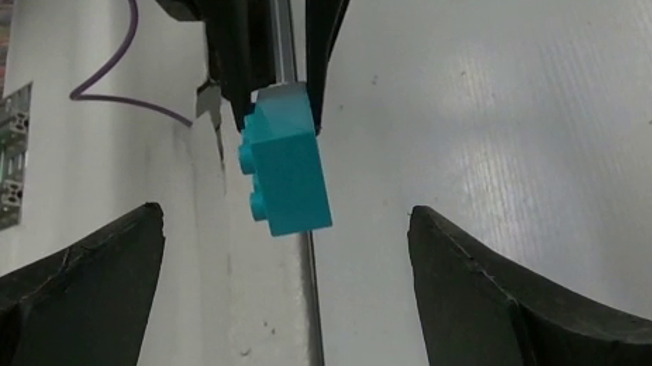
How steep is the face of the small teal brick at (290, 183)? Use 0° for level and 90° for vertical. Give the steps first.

Normal (right, down, forward): x=0.08, y=0.39, z=-0.92
Up: x=-0.56, y=-0.20, z=-0.81
Result: 52 degrees

